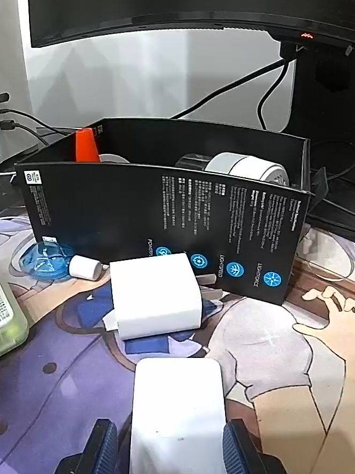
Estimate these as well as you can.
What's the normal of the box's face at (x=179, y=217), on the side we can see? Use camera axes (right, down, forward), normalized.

x=-0.34, y=0.50, z=-0.80

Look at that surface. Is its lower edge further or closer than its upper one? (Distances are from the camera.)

further

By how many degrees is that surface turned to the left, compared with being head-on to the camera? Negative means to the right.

22

